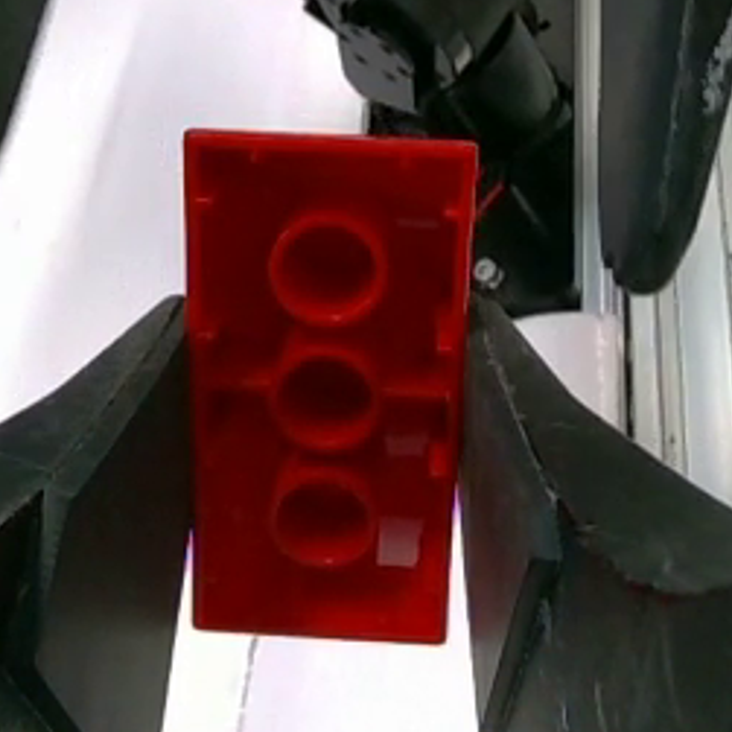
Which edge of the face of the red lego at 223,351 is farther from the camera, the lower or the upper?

Lower

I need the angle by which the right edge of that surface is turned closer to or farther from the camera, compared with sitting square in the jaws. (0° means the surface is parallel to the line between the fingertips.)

Closer by 3 deg

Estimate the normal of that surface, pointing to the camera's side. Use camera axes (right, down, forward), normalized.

(-0.07, 0.41, -0.91)

